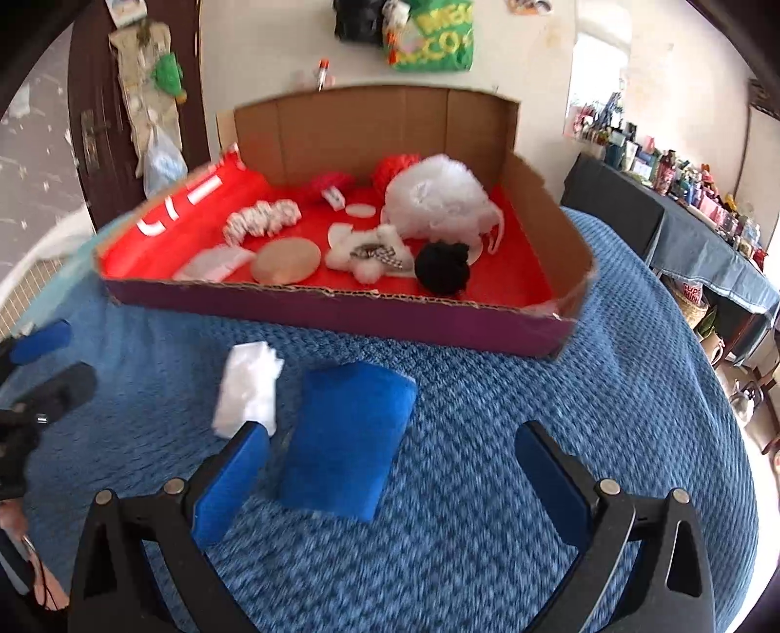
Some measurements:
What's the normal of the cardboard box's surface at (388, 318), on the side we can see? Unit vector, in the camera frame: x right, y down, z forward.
[-0.15, 0.87, -0.48]

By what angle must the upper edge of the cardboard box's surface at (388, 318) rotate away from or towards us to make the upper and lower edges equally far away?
turn it 62 degrees away from us

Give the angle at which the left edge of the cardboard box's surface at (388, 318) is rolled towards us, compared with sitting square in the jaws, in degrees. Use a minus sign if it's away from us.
-9

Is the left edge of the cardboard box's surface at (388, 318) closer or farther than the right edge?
farther

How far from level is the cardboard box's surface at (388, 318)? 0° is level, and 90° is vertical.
71 degrees

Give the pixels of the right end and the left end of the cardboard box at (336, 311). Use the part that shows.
(573, 345) and (101, 288)

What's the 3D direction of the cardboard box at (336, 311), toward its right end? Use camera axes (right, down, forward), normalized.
[0.99, 0.13, -0.09]

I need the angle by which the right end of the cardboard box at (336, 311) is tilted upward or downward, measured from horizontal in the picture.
7 degrees down

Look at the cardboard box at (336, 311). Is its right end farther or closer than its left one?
closer

